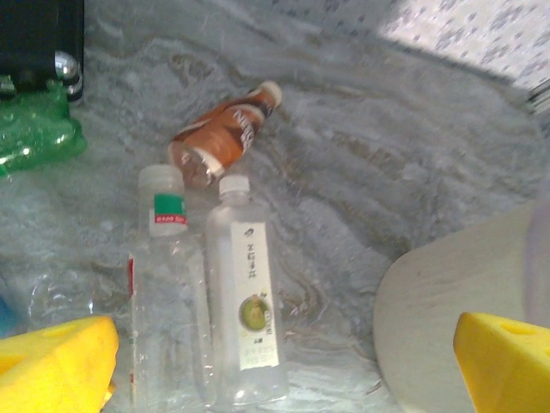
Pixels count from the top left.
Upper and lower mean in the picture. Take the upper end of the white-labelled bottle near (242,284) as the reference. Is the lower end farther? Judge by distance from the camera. no
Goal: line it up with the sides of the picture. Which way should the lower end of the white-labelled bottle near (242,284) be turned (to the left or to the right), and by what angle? turn it 5° left
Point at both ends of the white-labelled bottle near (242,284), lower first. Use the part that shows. (253,407) and (232,175)
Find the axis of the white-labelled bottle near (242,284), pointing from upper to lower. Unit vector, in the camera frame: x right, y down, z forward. x=0.12, y=0.93, z=-0.34
